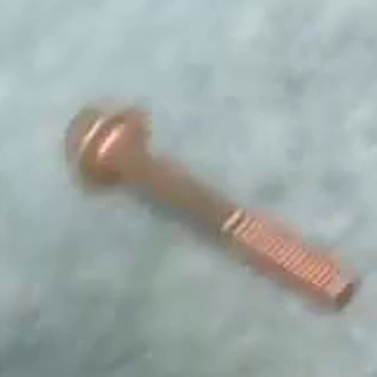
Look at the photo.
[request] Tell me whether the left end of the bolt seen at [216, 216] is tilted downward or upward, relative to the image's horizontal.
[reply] up
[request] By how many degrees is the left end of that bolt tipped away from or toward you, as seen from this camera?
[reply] 32 degrees away
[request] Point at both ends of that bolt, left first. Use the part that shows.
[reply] [67, 126] and [352, 298]
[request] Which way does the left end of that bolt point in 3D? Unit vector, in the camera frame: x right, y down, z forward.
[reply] (-0.72, -0.43, 0.54)
